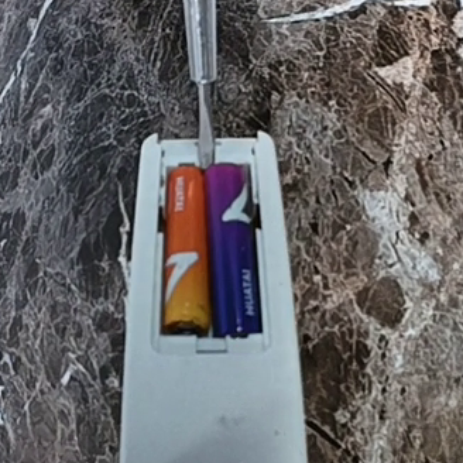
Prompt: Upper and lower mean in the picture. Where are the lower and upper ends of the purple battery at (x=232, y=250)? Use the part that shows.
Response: (x=236, y=336) and (x=229, y=163)

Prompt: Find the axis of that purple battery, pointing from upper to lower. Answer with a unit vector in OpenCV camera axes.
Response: (0.03, 0.84, -0.55)

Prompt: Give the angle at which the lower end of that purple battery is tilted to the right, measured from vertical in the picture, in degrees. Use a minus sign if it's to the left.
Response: 2

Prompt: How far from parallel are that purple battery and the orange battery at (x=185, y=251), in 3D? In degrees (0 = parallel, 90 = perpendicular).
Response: 2 degrees

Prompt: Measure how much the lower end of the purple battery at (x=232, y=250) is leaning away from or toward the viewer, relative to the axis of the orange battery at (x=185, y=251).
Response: away by 1 degree

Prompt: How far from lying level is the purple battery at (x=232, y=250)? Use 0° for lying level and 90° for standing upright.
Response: 18 degrees

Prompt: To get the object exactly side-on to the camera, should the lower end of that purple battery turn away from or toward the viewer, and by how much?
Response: turn it away from the viewer by 32 degrees

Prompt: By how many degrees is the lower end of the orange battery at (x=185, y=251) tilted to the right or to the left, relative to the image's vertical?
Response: right by 1 degree

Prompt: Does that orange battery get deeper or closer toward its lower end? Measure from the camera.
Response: closer

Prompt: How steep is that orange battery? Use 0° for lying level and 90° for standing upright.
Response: 18 degrees

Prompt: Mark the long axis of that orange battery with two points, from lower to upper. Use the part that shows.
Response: (x=187, y=335) and (x=184, y=167)

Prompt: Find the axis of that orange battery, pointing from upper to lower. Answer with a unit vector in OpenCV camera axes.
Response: (0.07, 0.83, -0.56)

